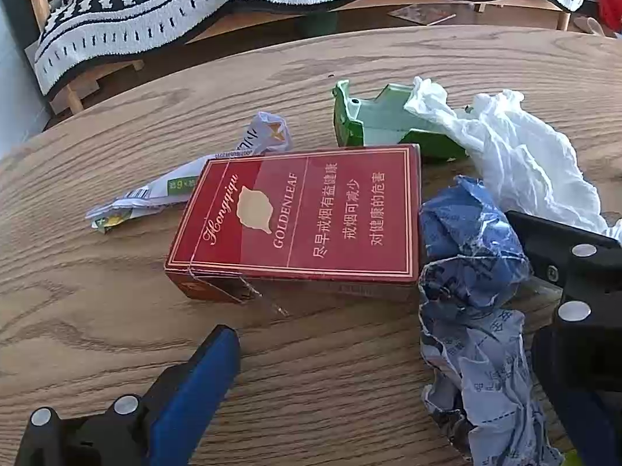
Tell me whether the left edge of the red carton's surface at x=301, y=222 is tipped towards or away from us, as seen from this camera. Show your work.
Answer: Normal (right, down, forward): x=-0.18, y=-0.55, z=-0.81
Result: away
